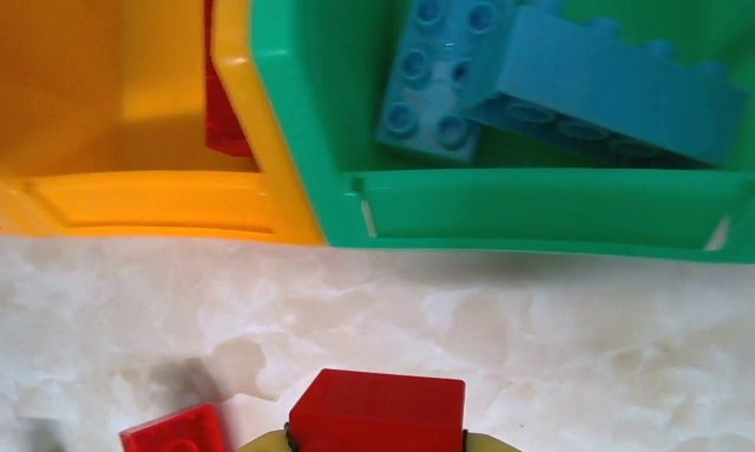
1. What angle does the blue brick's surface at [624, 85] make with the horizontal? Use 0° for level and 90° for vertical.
20 degrees
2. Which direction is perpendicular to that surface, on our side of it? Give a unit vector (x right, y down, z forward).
(0.06, 0.00, -1.00)
